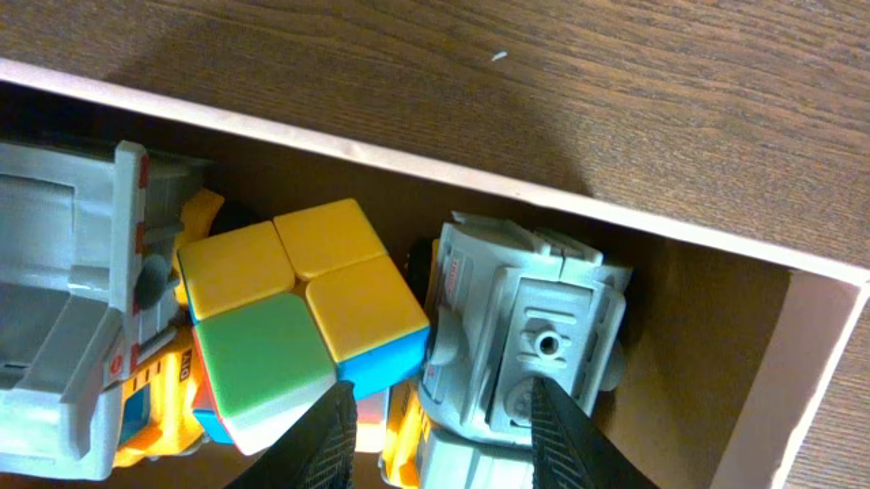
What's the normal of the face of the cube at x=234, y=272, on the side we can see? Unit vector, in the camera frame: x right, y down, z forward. (0.10, -0.54, -0.84)
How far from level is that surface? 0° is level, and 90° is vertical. 45 degrees
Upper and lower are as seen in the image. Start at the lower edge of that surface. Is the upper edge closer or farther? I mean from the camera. farther
